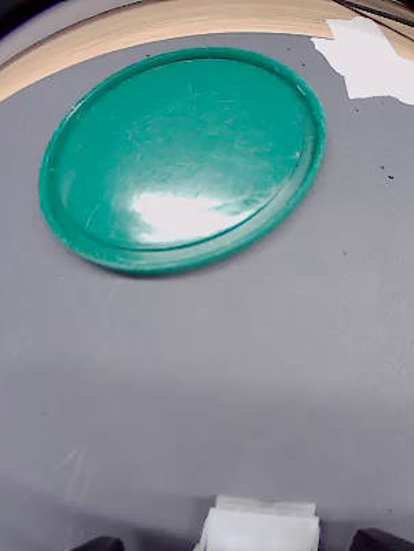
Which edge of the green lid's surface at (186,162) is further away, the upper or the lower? upper
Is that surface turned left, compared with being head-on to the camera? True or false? true
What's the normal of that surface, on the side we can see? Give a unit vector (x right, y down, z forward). (-0.18, -0.22, -0.96)
